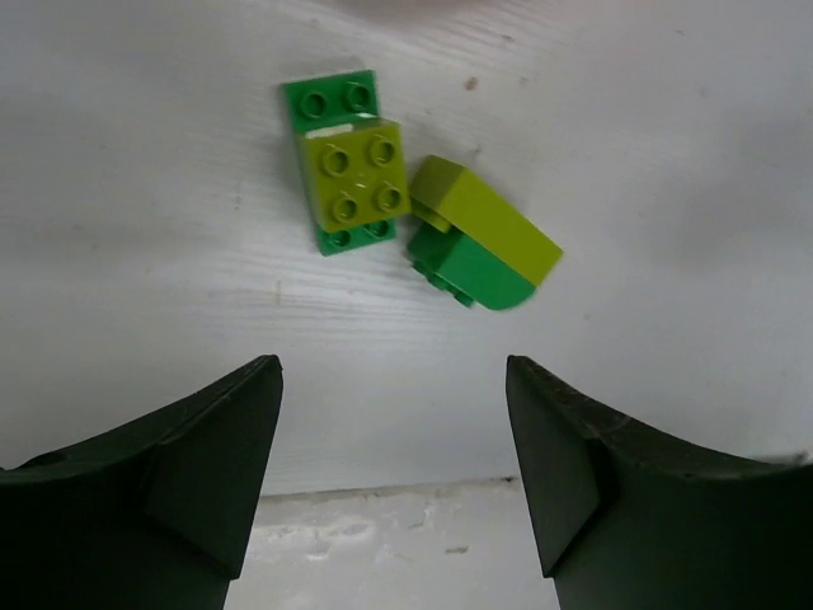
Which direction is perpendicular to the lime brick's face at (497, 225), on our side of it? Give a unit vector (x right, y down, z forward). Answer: [0.39, 0.37, -0.84]
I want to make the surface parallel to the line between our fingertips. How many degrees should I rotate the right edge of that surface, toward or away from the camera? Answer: turn it toward the camera by 23 degrees
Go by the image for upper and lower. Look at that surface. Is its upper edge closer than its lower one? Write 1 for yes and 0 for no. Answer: 1
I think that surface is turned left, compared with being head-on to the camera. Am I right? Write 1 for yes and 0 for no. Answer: 0
